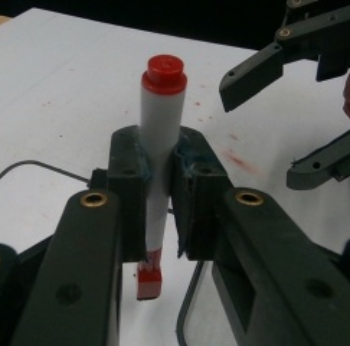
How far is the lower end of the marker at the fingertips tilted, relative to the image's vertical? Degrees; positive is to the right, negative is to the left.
-3
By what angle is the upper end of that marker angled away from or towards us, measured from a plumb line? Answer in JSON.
{"direction": "away", "degrees": 12}
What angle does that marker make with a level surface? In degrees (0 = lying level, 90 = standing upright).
77 degrees
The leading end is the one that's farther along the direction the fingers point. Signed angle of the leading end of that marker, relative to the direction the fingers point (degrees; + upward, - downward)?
-75
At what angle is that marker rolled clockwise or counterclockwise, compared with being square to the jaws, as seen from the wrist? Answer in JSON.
{"direction": "CW", "degrees": 1}
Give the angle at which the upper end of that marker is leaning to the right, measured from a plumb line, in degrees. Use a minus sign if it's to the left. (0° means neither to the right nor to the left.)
-1
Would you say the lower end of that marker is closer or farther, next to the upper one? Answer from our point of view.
farther
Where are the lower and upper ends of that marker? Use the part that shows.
[150, 300] and [165, 55]
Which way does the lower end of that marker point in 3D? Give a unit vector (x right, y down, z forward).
[-0.08, 0.84, 0.53]
